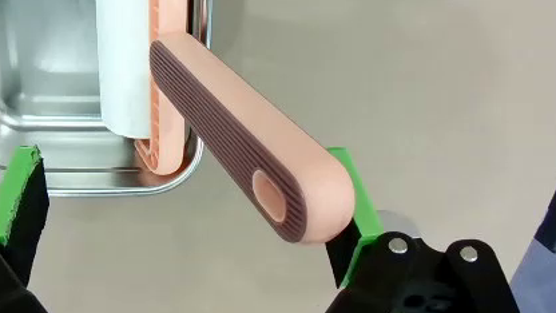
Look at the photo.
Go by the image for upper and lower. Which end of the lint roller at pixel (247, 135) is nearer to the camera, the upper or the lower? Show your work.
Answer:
Ends: upper (157, 37); lower (339, 232)
Axis, lower to upper (right, down, forward): (-0.49, -0.51, 0.71)
Result: Lower
